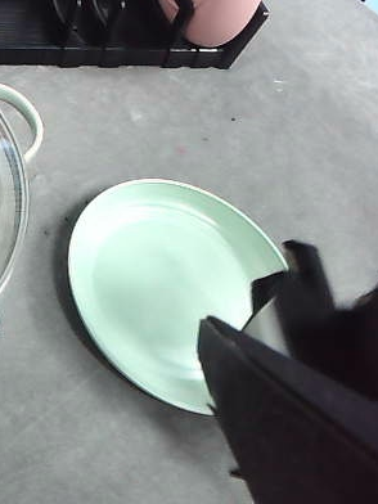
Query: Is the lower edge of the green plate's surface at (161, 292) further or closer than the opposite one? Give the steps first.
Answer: Normal (right, down, forward): (0.48, -0.48, -0.73)
Result: closer
